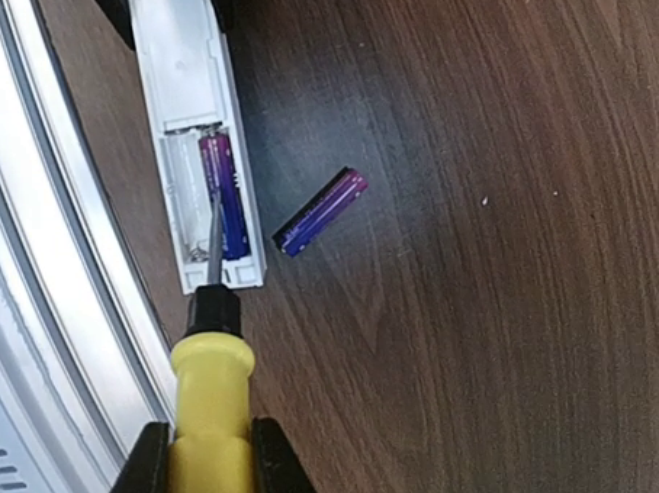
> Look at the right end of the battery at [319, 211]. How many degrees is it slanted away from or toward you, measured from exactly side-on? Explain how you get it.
Ends: right [359, 172]; left [279, 249]
Axis, left to right (right, down, forward): [0.72, -0.69, 0.02]
Result: away by 3°
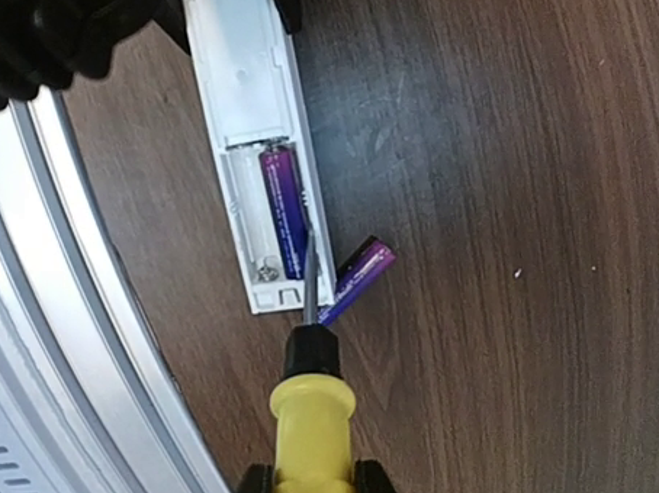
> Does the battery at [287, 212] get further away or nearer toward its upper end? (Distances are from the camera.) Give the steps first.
Ends: upper [276, 145]; lower [299, 279]
Axis, lower to upper (right, down, forward): [-0.14, -0.94, -0.32]
Result: nearer
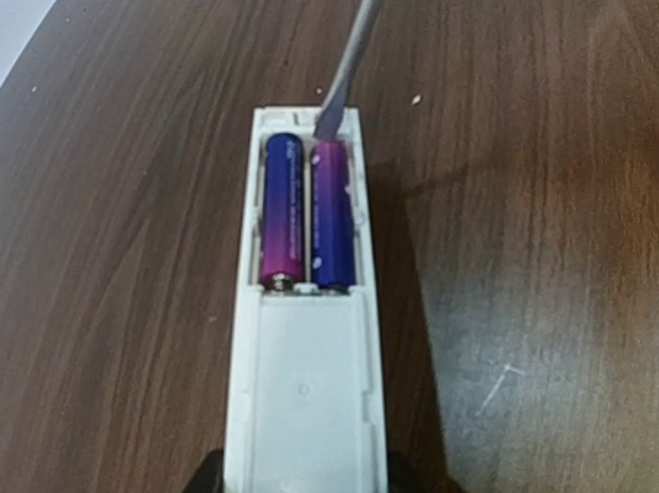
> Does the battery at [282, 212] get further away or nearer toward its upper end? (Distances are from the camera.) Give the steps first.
Ends: upper [284, 133]; lower [281, 290]
Axis, lower to upper (right, down, forward): [-0.04, -0.84, 0.54]
Result: further away
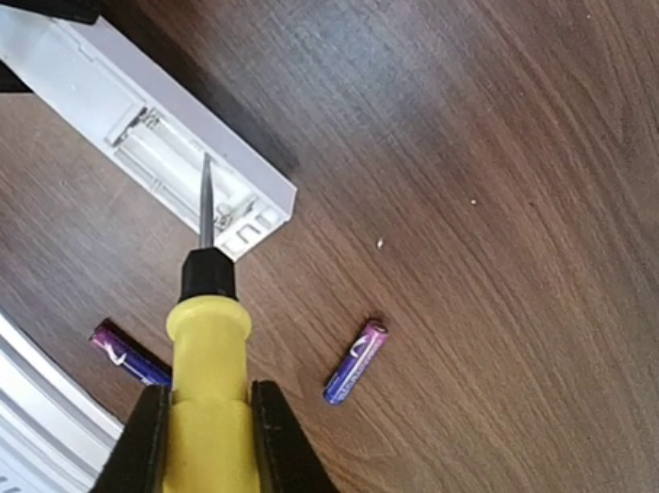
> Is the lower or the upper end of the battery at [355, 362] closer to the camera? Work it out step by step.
Ends: lower [328, 402]; upper [382, 322]
Axis, upper to lower (right, down, forward): [-0.45, 0.85, 0.28]
Result: upper
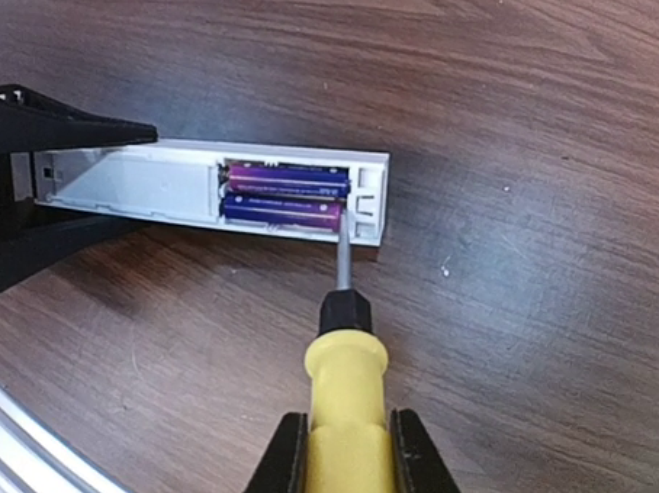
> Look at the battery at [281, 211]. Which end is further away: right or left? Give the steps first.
Ends: right [341, 217]; left [222, 205]
Axis, left to right (right, down, forward): [0.98, 0.10, -0.14]
Result: left
